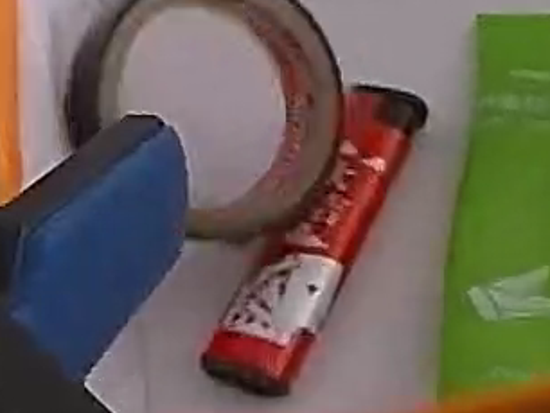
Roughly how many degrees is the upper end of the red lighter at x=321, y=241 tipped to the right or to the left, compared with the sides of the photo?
to the right by 30 degrees
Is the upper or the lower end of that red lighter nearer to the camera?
the lower end
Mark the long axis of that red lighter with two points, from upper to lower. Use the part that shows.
x=408, y=92 and x=234, y=388
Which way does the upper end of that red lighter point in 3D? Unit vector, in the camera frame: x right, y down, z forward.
(0.47, -0.76, 0.45)
